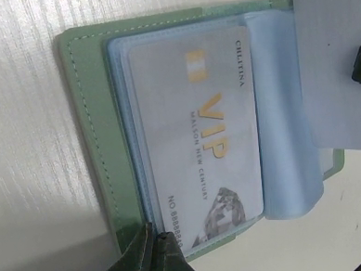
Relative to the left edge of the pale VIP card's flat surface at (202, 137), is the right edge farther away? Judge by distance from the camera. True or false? true
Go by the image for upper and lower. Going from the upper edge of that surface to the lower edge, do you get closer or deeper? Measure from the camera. deeper
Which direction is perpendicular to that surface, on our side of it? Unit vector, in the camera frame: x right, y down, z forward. x=0.55, y=0.12, z=-0.82
